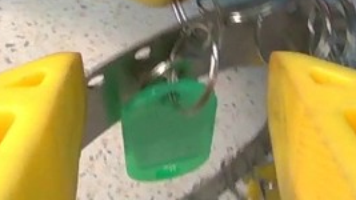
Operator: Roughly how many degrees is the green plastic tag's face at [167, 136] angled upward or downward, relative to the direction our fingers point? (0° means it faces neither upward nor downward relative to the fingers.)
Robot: Up by 3 deg.
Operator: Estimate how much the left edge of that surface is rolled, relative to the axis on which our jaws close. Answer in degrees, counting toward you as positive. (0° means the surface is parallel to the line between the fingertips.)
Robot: 16
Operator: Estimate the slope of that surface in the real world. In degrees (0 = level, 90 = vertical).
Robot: 76 deg.
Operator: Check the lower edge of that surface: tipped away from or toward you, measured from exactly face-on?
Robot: Away.
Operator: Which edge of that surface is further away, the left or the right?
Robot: Right.
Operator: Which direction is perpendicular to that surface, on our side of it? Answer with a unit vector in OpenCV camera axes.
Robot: (0.28, 0.69, -0.67)
